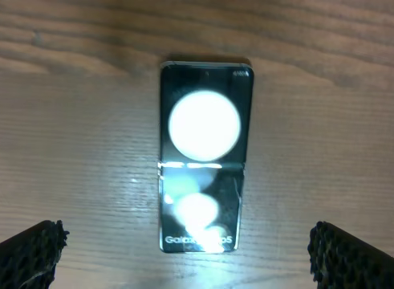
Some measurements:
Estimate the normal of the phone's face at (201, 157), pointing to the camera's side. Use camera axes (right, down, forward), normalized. x=0.08, y=0.28, z=-0.96
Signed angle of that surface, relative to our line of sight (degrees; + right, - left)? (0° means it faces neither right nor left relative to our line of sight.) 6
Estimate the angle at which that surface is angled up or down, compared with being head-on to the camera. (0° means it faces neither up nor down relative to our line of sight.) 19 degrees down
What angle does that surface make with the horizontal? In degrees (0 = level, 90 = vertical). 1 degree
